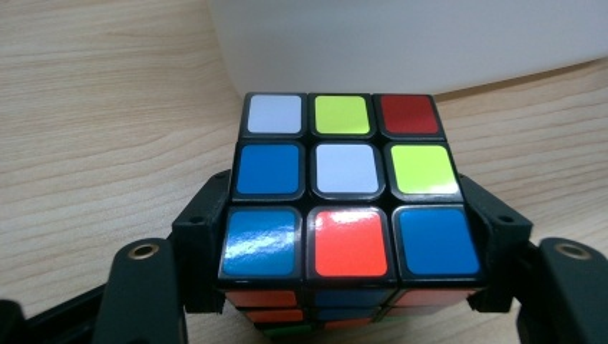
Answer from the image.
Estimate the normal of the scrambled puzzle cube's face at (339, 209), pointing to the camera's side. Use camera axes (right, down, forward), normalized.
[0.00, -0.57, -0.82]
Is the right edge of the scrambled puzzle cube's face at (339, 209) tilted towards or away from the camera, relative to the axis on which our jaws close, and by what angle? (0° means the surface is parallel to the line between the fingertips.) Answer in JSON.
{"direction": "none", "degrees": 0}
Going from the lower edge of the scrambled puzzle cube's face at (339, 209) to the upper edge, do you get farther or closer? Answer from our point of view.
farther
